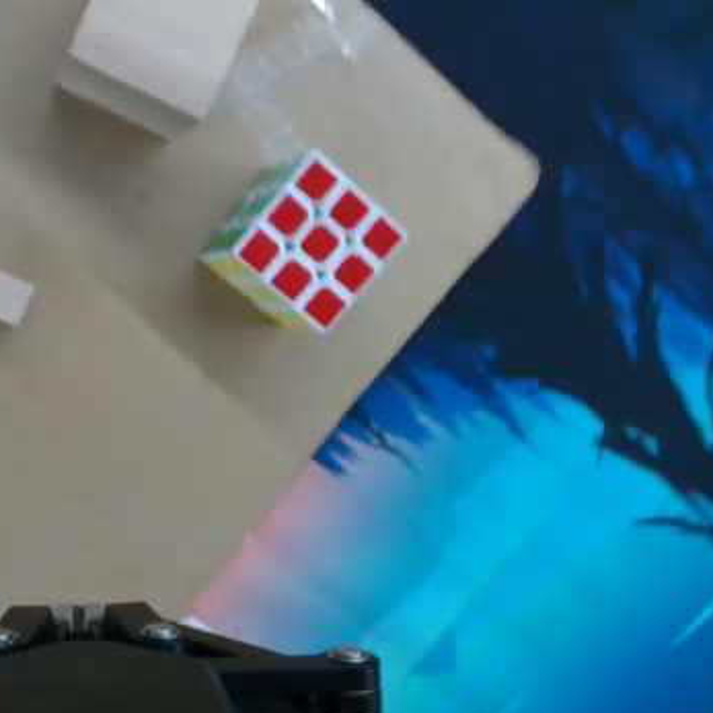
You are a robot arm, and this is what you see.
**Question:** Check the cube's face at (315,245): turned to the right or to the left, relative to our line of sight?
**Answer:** To the right

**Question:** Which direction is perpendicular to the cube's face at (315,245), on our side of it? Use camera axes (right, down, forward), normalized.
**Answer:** [0.40, 0.08, -0.91]

